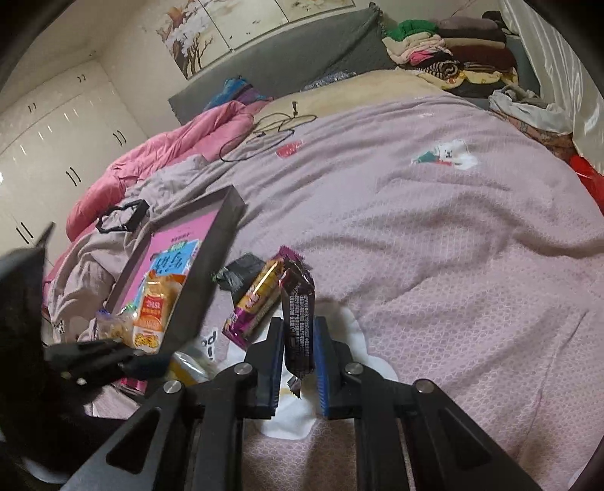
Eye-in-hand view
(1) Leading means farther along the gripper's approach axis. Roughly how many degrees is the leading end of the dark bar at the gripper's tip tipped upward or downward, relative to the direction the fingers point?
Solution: up by 57 degrees
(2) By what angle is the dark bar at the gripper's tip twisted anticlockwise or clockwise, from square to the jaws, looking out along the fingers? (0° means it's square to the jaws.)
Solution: anticlockwise by 4 degrees
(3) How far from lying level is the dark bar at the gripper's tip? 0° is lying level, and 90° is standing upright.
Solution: 23 degrees
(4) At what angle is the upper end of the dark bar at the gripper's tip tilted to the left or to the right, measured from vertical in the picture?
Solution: left by 4 degrees
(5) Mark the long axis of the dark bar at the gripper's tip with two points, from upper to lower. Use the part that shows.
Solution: (294, 247) and (302, 380)
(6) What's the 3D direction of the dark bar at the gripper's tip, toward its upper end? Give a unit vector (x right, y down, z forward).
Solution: x=-0.07, y=-0.92, z=0.38
